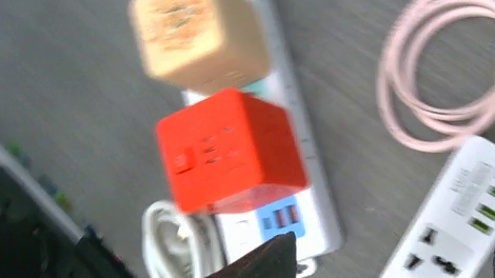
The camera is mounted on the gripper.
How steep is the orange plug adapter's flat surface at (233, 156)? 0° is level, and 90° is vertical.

2°.

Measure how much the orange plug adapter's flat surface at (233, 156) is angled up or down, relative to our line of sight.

Up by 7°.

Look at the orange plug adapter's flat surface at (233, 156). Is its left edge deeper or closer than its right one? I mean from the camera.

Deeper.

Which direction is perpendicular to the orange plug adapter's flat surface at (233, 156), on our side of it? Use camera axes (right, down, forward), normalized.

(-0.55, -0.13, -0.82)

